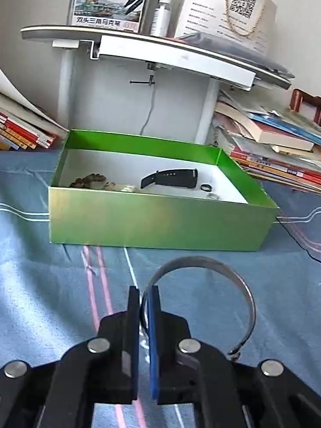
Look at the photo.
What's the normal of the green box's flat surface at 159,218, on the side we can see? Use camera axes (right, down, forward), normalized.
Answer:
x=0.18, y=0.58, z=-0.80
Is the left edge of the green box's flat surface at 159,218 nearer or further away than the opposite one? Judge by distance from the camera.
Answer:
Nearer
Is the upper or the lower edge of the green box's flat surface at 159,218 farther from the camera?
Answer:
The lower edge
